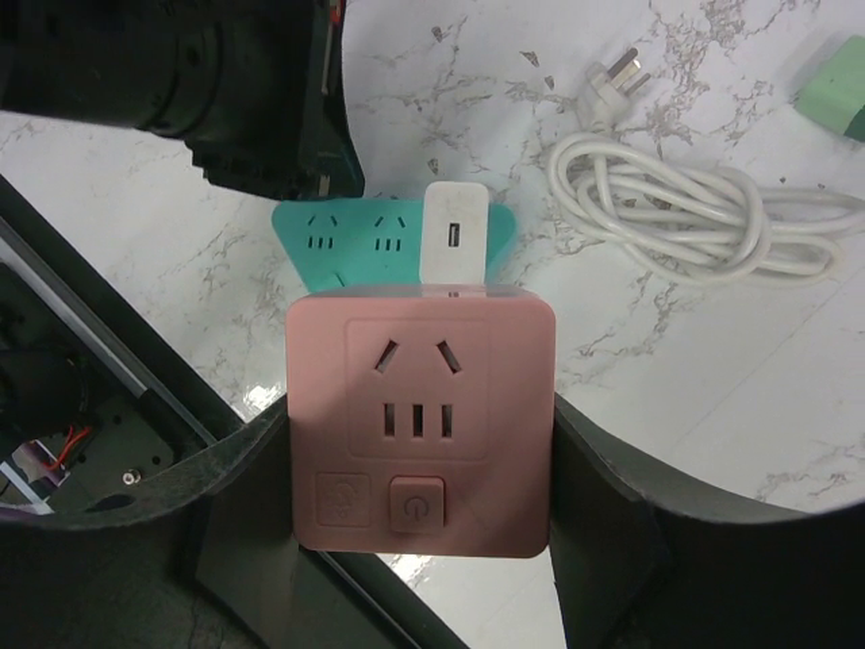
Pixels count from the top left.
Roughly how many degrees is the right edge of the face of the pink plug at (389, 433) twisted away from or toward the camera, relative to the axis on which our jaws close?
Toward by 3°.

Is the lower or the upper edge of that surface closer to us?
Upper.

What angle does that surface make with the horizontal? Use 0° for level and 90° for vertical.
5°.

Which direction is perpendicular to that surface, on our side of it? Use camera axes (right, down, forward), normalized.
(-0.04, 0.08, -1.00)

